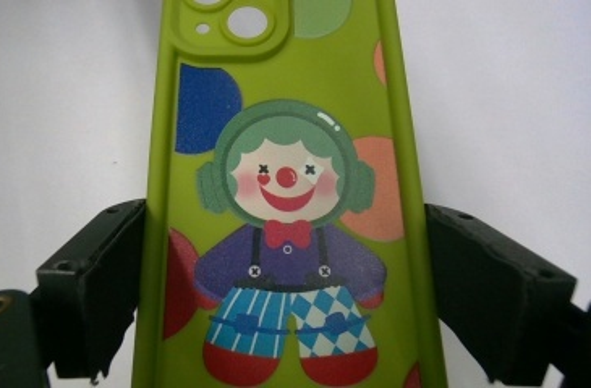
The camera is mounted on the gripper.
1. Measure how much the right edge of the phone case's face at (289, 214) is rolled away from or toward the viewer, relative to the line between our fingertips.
2° toward the viewer.
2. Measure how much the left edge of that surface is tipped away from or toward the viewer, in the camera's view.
6° toward the viewer.
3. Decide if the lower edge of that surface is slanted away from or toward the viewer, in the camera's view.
Toward the viewer.
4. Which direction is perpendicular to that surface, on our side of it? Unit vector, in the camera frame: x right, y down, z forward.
x=0.11, y=-0.25, z=-0.96
